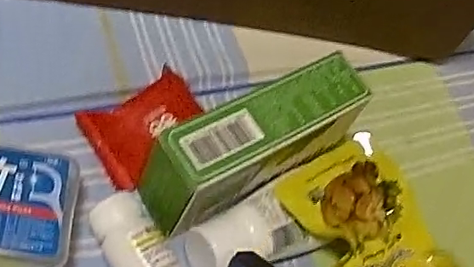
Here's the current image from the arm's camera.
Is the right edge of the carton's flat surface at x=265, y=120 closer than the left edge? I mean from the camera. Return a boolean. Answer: False
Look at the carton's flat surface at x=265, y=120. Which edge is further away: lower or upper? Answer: The upper edge
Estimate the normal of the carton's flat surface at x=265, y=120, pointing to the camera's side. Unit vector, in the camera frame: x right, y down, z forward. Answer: x=0.32, y=-0.47, z=-0.82
